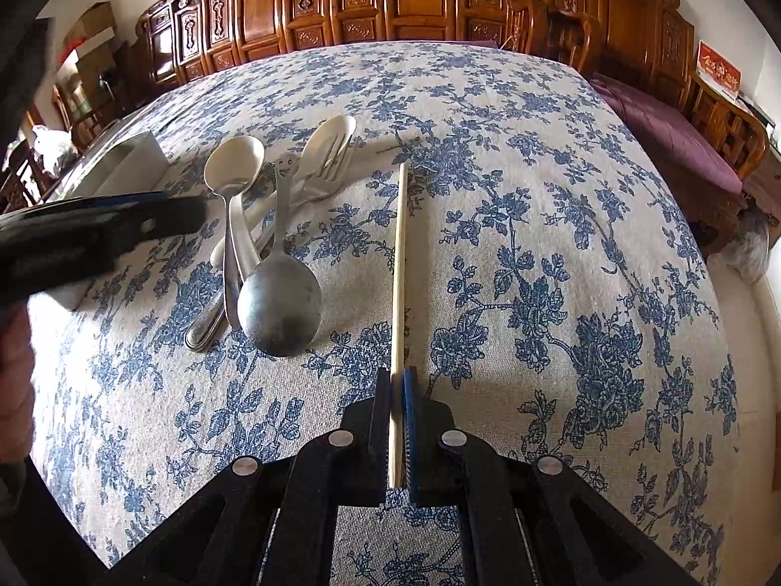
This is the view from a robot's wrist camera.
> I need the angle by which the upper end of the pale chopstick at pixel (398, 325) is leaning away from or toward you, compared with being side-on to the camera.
Away from me by 36 degrees.
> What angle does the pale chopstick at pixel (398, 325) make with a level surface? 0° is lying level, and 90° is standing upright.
0 degrees.
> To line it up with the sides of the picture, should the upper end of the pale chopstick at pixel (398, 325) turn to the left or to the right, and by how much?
Turn it to the left by 1 degree.
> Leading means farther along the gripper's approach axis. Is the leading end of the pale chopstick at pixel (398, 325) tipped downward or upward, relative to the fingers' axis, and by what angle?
Upward by 45 degrees.
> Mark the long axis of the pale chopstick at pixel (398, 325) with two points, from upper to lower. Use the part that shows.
(402, 162) and (395, 488)
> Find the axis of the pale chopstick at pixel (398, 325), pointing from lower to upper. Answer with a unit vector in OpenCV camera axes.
x=0.03, y=-0.85, z=0.53
